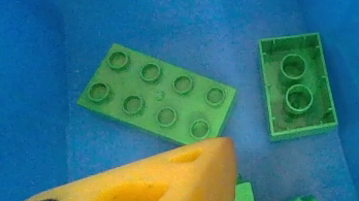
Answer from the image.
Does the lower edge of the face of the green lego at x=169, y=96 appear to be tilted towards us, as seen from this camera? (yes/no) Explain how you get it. Normal (right, down, forward): [-0.15, -0.21, -0.97]
Result: yes
